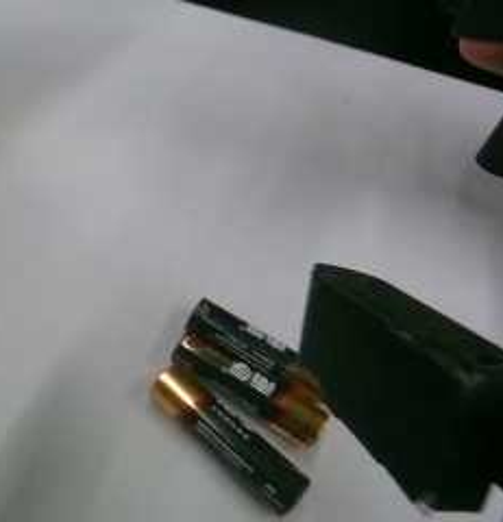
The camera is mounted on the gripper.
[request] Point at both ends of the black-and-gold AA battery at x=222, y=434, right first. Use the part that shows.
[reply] x=296, y=502 and x=159, y=375
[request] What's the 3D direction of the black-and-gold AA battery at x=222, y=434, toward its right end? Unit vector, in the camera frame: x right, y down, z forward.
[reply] [0.78, 0.60, -0.16]
